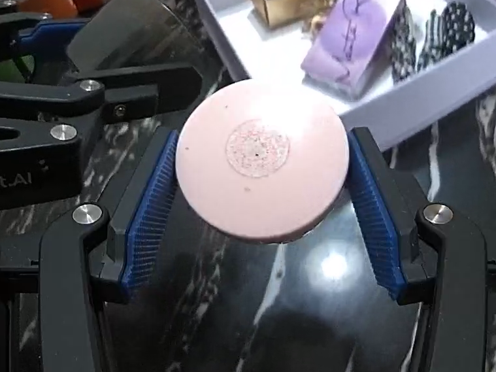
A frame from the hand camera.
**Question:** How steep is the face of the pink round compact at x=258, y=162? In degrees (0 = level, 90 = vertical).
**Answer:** 14°.

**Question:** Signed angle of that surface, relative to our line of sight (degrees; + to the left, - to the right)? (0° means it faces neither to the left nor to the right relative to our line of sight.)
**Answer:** 8

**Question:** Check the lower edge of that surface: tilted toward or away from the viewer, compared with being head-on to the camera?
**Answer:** Toward.

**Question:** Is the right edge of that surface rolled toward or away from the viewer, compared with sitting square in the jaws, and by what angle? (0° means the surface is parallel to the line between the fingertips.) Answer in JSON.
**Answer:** {"direction": "toward", "degrees": 7}

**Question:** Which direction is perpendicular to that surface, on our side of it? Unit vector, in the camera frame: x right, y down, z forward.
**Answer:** x=-0.15, y=-0.26, z=-0.95

